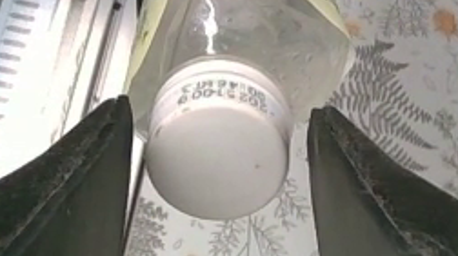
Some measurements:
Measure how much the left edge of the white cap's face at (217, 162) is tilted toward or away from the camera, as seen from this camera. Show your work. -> Normal (right, down, forward): [0.04, 0.55, -0.84]
Result: 2° toward.
